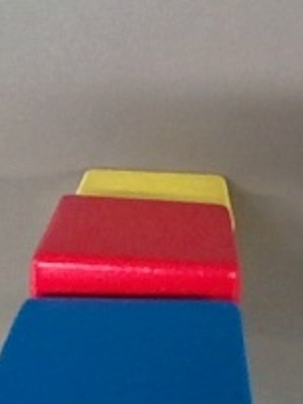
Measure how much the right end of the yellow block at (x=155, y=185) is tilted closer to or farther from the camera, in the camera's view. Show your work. Ends: right (x=233, y=189); left (x=77, y=181)
Axis, left to right (right, down, forward): x=1.00, y=0.05, z=0.01
Result: 1° farther.
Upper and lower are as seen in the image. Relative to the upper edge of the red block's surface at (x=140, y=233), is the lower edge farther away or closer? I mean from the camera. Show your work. Normal (right, down, forward): x=0.08, y=-0.96, z=-0.28
Result: Closer.
